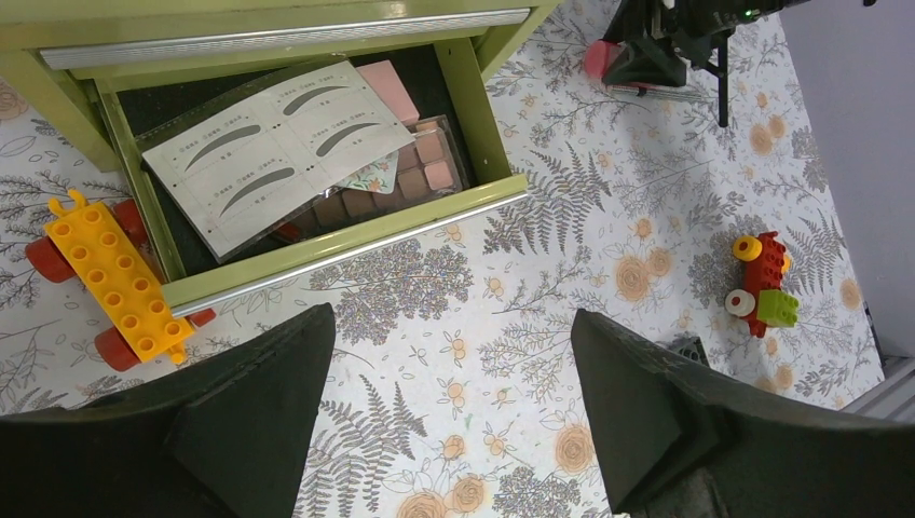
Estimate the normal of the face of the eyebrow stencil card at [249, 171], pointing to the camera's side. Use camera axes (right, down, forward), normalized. x=0.20, y=-0.25, z=-0.95
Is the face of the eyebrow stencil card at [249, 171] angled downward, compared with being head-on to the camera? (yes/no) no
